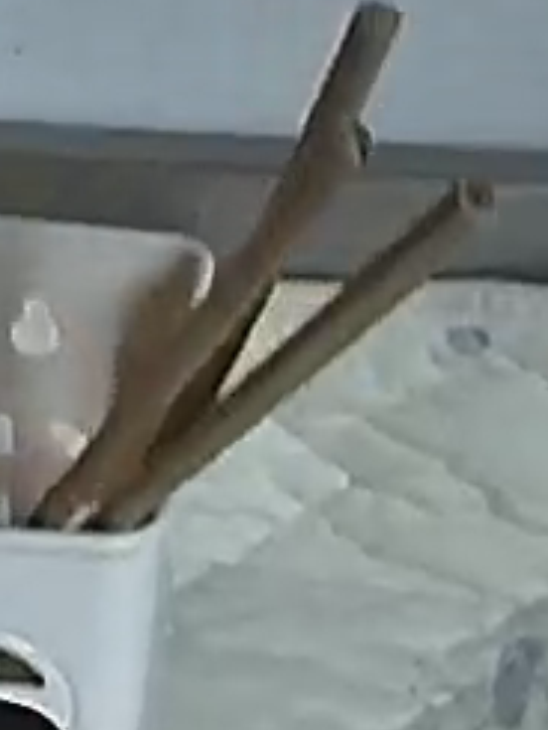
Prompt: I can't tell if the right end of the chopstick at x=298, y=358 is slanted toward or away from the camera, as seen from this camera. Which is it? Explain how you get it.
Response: Ends: right x=490, y=186; left x=101, y=524
Axis, left to right (right, down, forward): [0.51, -0.43, -0.75]
Result: toward the camera

